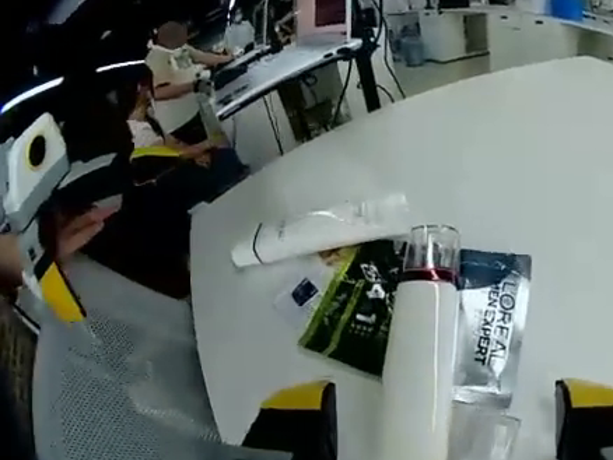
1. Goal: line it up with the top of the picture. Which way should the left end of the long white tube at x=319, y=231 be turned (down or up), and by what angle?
Turn it up by 13 degrees
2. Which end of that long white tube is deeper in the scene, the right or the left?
The left end
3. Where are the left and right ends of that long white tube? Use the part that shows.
x=230, y=254 and x=411, y=211
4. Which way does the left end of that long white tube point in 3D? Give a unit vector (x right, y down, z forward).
[-0.93, 0.22, 0.29]
